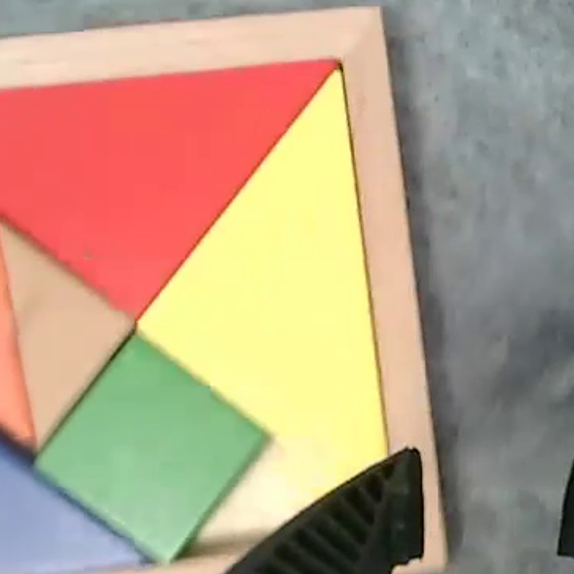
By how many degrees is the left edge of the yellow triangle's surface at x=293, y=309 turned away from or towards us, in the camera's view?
10 deg away from us
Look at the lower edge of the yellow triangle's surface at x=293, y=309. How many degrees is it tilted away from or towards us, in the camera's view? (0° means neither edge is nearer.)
1 deg towards us
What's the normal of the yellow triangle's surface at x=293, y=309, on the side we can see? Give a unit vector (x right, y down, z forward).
[-0.19, -0.05, -0.98]
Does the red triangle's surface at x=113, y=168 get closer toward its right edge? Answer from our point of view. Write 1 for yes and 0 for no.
1
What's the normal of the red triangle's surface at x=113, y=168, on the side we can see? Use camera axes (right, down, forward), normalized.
[-0.19, -0.05, -0.98]
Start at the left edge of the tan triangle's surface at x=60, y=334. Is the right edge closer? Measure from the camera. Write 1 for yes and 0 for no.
1
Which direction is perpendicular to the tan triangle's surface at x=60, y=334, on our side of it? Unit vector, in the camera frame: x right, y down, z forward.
[-0.21, -0.02, -0.98]
